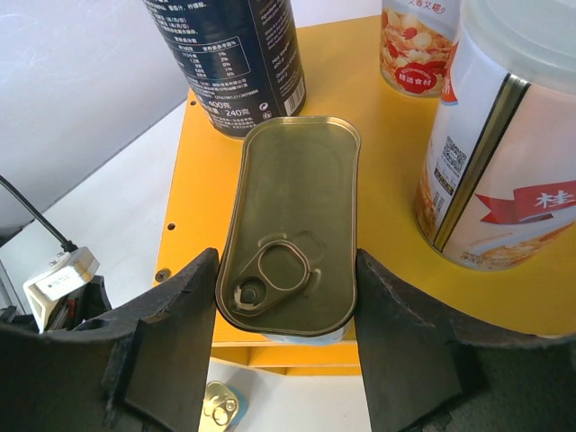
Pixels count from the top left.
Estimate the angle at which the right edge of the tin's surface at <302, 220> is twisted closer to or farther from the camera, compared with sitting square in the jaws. 6 degrees closer to the camera.
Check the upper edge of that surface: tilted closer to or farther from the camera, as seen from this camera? Farther from the camera.
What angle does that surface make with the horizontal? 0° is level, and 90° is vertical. 4 degrees.
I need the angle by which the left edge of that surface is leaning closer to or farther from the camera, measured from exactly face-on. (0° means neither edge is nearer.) 5 degrees farther from the camera.
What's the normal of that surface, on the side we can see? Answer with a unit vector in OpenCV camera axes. (-0.11, -0.44, -0.89)
